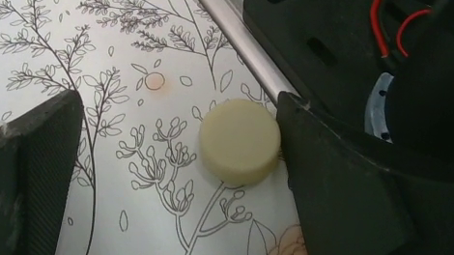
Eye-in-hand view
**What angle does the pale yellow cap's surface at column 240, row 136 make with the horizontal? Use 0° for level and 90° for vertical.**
2°

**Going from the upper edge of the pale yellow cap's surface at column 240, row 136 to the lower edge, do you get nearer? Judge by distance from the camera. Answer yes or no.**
yes

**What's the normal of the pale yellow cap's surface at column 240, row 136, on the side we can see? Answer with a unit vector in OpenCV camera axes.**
(-0.02, -0.39, -0.92)

